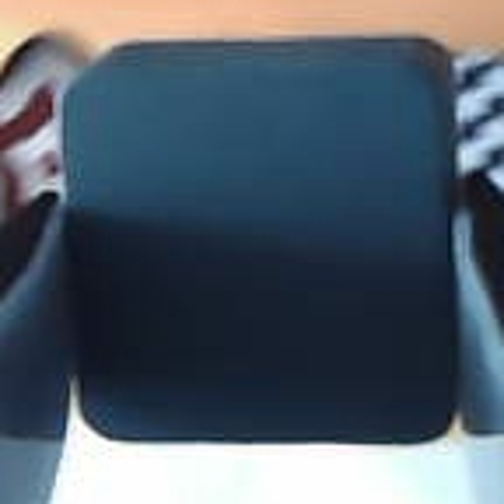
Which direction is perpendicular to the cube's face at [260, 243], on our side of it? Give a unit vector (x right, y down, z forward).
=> (-0.16, 0.23, -0.96)
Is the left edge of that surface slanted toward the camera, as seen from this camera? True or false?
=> False
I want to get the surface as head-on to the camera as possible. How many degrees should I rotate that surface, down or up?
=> Turn it up by 13 degrees
